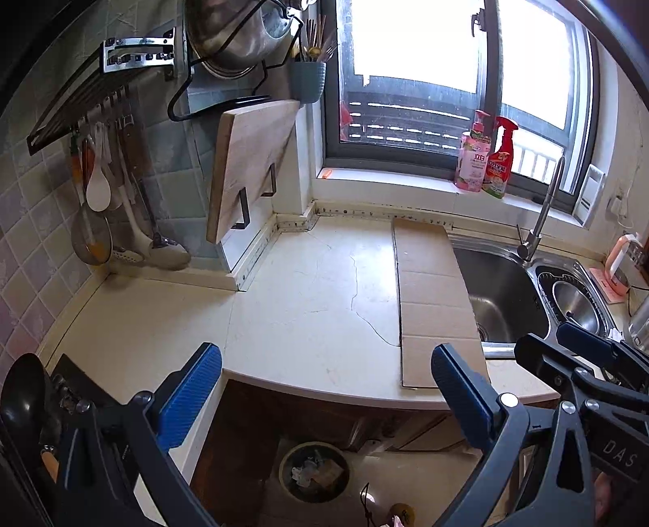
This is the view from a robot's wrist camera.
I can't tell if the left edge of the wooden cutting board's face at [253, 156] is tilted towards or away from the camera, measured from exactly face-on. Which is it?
Towards the camera.

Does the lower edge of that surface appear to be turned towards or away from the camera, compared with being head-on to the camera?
Away from the camera.

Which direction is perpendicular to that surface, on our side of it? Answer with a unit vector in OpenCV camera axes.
(0.92, 0.37, 0.07)

